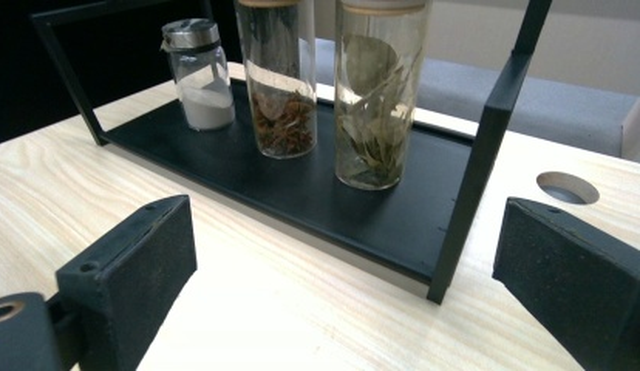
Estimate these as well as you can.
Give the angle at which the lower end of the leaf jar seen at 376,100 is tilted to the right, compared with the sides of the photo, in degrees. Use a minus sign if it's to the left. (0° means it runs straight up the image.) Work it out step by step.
Ends: lower 367,189; upper 387,0
Result: -6

